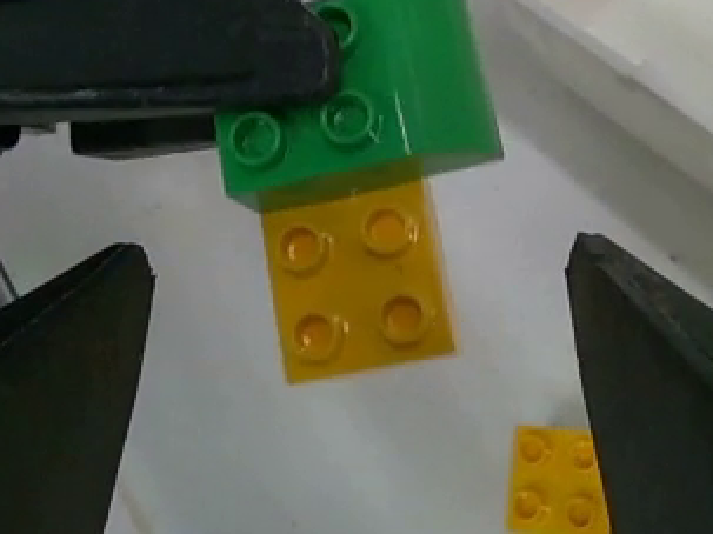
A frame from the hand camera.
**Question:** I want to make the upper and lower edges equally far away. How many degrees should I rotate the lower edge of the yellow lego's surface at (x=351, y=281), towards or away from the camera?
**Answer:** turn it towards the camera by 4 degrees

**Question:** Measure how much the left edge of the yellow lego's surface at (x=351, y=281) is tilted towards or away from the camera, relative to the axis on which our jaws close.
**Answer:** away by 9 degrees

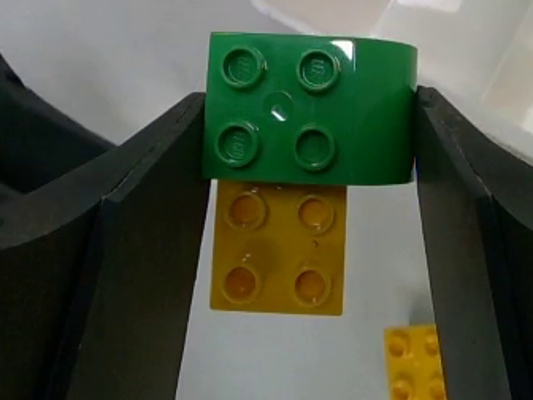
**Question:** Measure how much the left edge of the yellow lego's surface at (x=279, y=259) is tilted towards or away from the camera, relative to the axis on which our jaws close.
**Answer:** towards by 6 degrees

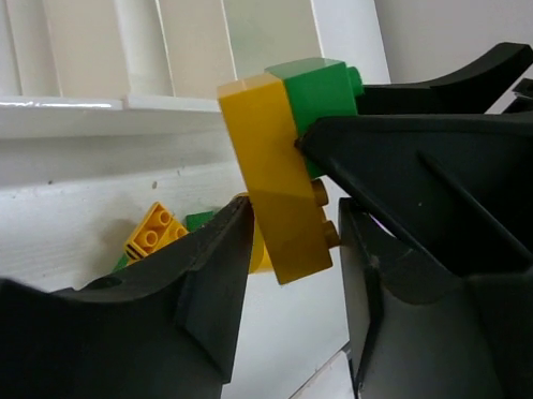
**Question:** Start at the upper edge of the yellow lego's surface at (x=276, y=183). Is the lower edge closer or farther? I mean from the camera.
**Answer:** farther

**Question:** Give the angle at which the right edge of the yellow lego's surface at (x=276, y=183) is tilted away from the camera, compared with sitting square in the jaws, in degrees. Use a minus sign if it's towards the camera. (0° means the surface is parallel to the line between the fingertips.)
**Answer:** 9

